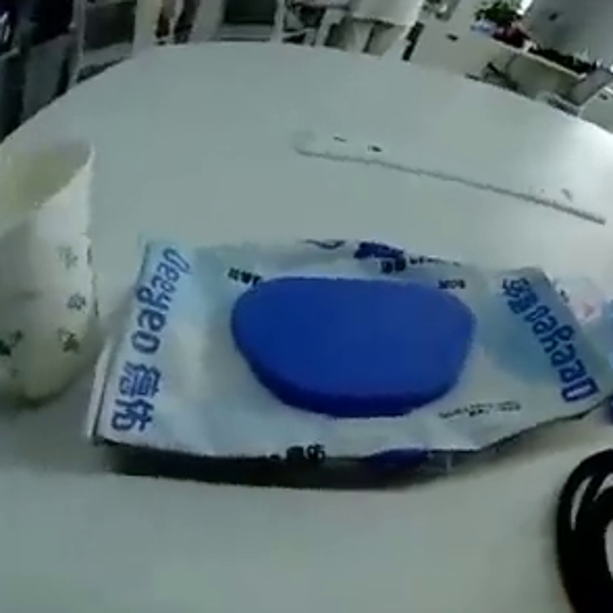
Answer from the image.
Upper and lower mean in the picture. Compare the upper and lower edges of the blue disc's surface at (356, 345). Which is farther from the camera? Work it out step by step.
Normal (right, down, forward): x=0.07, y=-0.75, z=-0.66
Result: The upper edge
